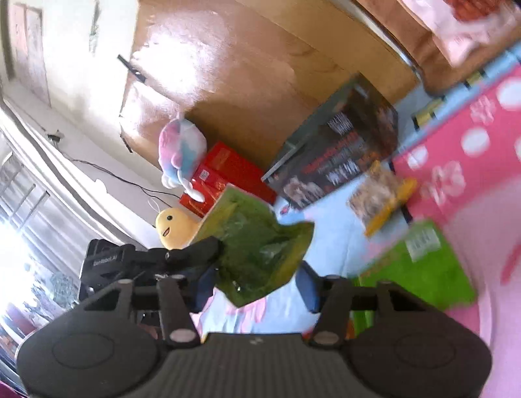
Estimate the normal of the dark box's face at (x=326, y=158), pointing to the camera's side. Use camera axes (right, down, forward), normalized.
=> x=-0.44, y=0.69, z=-0.57
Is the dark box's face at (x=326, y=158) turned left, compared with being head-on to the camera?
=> Yes.
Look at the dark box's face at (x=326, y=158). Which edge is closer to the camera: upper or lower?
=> Upper.
